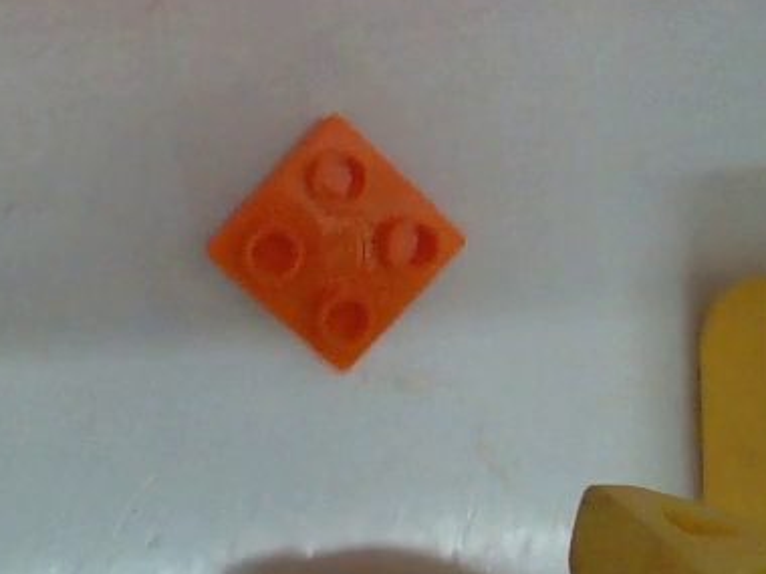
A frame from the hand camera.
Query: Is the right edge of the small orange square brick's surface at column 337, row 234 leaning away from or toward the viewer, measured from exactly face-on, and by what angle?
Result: 9° away from the viewer
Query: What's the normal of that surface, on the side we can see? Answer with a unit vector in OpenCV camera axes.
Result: x=0.22, y=0.14, z=-0.97
